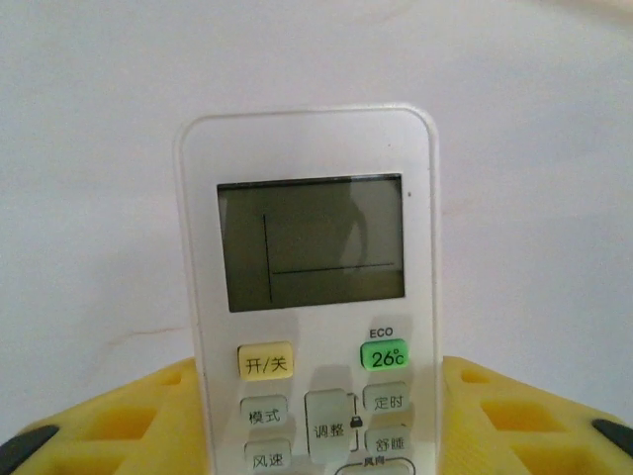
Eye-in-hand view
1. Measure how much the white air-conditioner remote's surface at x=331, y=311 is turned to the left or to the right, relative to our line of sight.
right by 7°
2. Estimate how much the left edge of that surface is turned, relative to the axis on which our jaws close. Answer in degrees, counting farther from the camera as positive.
-6
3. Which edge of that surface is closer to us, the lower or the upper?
upper
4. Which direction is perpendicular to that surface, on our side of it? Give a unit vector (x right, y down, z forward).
x=0.09, y=0.09, z=-0.99
